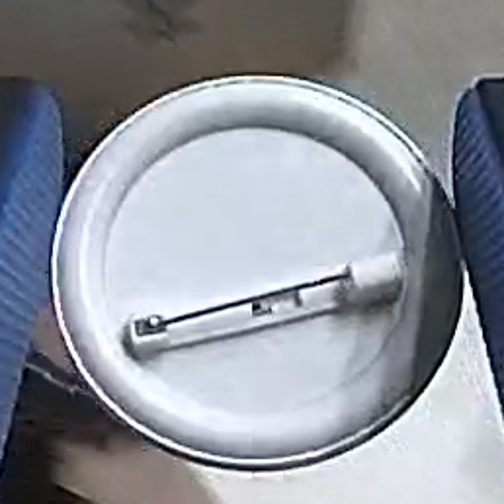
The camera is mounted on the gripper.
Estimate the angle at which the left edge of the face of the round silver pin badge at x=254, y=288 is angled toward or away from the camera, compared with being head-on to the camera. 3 degrees away from the camera
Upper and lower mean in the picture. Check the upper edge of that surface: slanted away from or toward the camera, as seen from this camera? Away from the camera
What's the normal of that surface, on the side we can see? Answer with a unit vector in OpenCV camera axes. x=-0.05, y=-0.24, z=-0.97
